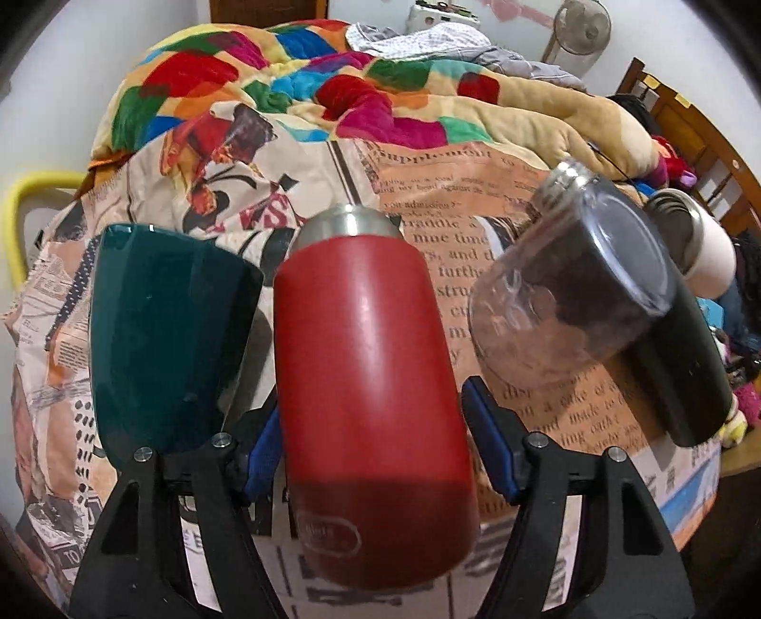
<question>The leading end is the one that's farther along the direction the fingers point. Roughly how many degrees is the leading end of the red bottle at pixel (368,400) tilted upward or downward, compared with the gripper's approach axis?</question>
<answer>53 deg up.</answer>
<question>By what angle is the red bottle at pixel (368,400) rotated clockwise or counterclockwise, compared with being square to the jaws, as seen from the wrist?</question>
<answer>13 deg CCW.</answer>
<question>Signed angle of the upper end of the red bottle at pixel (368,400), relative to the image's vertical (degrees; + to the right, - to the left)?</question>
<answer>-10</answer>
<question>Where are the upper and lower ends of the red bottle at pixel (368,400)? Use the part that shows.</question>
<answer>(337,207) and (406,586)</answer>
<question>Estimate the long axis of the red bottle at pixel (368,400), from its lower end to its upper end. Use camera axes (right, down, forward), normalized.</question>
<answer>x=-0.18, y=-0.92, z=0.35</answer>
